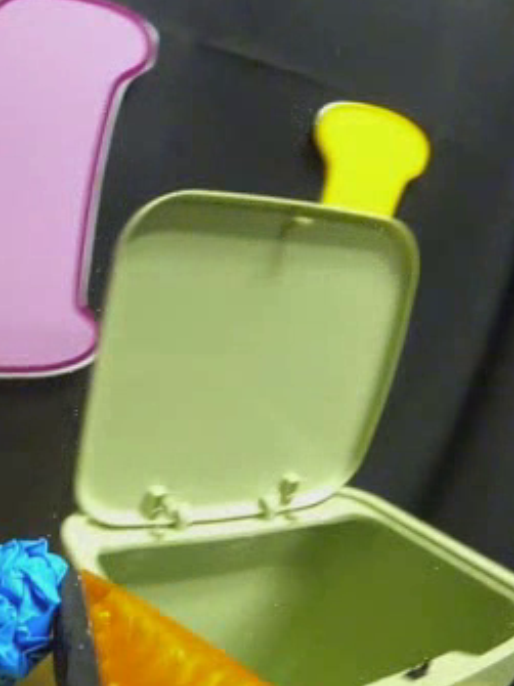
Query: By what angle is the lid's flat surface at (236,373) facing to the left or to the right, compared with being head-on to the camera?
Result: 34° right
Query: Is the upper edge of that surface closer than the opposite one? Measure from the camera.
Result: yes
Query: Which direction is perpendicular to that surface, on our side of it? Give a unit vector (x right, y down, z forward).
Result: [0.56, 0.30, -0.77]
